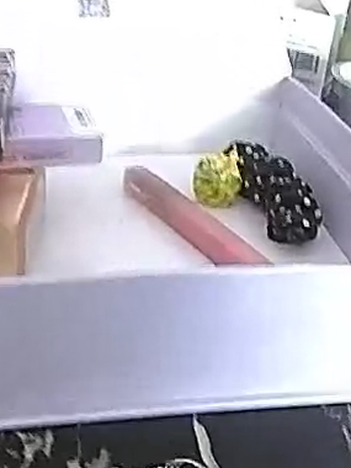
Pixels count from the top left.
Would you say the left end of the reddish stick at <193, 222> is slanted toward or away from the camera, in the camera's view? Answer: away
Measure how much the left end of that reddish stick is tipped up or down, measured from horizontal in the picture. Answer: up by 36°
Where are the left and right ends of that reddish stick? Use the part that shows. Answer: <123, 173> and <262, 273>
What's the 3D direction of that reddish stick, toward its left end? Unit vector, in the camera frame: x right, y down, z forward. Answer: (-0.56, -0.43, 0.71)
